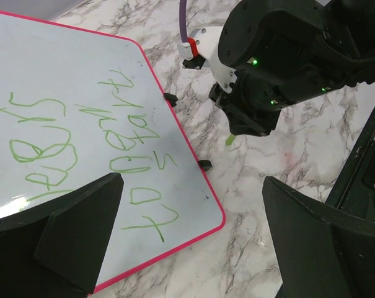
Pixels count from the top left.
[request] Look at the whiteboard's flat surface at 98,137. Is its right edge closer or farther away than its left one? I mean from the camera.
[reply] Farther away.
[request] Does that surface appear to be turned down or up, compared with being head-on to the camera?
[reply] Up.
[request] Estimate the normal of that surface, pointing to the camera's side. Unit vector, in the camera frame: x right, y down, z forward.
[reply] [0.51, -0.53, -0.68]
